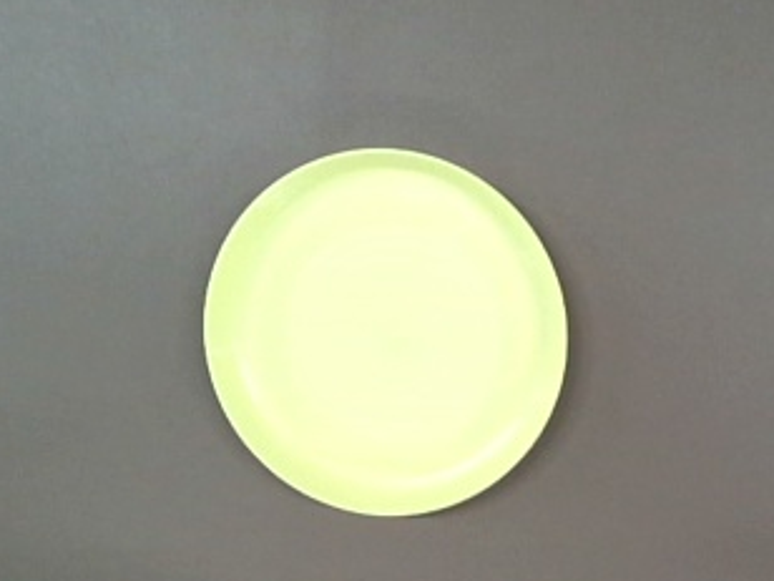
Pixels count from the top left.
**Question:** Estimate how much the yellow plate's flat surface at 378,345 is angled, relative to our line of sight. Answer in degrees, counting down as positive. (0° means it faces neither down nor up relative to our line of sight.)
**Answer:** 4

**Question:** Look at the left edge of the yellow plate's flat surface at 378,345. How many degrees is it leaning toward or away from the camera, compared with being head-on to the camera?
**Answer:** Away by 10 degrees

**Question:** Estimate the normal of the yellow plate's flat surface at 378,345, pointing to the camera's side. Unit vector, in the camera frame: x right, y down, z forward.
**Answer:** x=-0.16, y=0.02, z=-0.99

